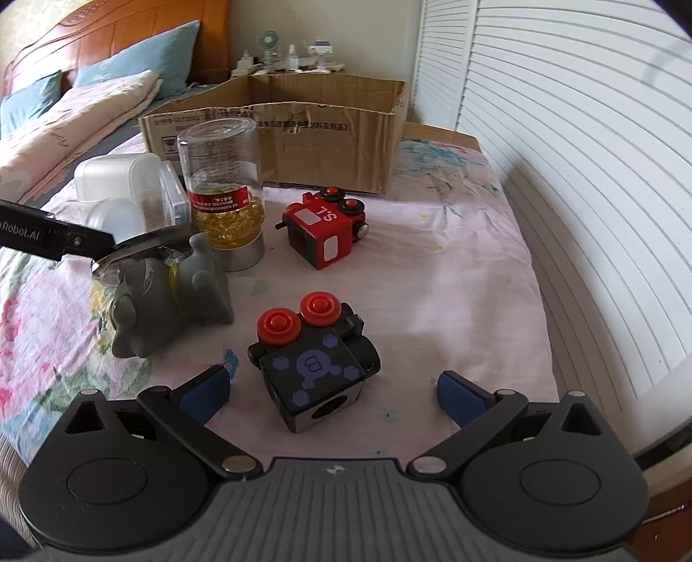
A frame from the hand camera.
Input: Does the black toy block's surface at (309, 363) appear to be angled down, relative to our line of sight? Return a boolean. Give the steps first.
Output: Normal (right, down, forward): (0.09, -0.68, -0.73)
Result: False
